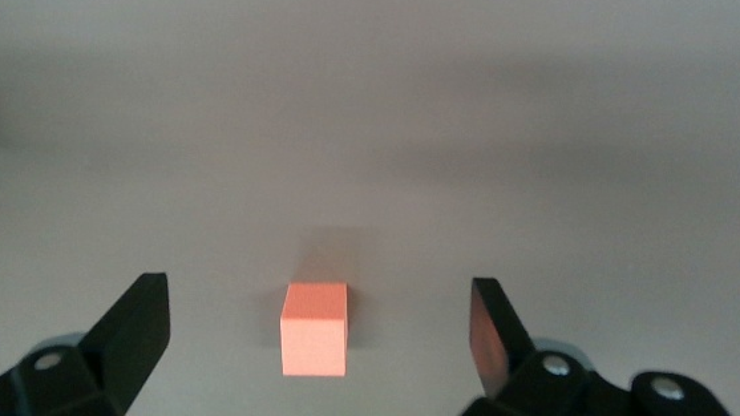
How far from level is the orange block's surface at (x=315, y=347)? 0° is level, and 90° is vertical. 4°
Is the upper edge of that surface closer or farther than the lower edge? closer
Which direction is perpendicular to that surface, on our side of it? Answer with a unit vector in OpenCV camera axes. (0.02, 0.40, -0.92)
